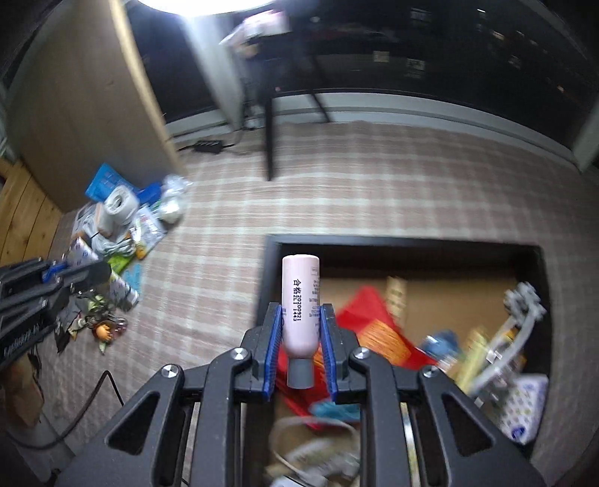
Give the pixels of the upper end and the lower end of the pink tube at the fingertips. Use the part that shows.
(301, 254) and (299, 389)
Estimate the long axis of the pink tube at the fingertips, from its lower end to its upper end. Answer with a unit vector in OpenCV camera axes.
(0.01, -0.99, 0.15)
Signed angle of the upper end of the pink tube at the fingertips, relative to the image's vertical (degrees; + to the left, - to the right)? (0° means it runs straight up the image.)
-1
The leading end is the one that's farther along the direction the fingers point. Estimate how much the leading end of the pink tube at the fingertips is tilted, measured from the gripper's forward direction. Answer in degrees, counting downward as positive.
-68
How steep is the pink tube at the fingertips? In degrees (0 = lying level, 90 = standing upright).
16°
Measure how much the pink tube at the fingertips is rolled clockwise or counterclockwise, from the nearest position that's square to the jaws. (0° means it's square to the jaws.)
CW by 1°
